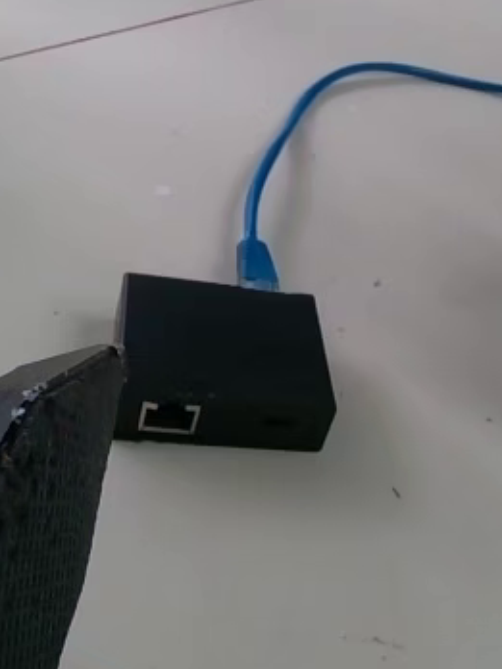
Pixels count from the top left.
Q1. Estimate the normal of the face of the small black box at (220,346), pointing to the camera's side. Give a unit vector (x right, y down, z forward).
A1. (0.24, -0.68, -0.69)

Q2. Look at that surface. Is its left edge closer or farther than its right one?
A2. closer

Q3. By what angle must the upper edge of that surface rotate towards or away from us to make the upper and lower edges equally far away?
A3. turn it towards us by 43 degrees

